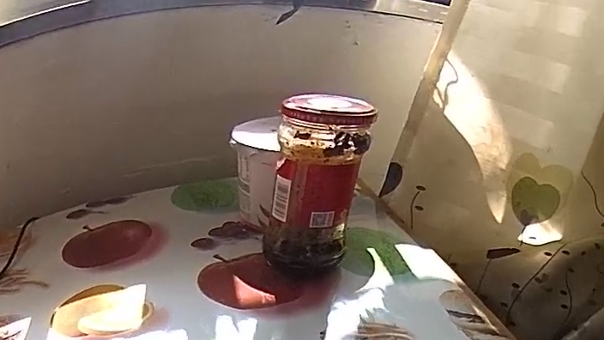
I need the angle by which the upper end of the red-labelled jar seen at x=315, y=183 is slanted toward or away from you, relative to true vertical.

away by 2°

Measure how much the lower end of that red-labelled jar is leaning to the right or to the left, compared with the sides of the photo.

left by 9°

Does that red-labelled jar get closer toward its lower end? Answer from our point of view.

no

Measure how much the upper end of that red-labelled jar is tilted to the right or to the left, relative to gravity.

left by 1°

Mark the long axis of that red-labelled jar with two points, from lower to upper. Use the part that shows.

x=303, y=274 and x=332, y=95

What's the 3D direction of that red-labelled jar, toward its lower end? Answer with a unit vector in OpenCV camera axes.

(-0.09, 0.95, 0.31)

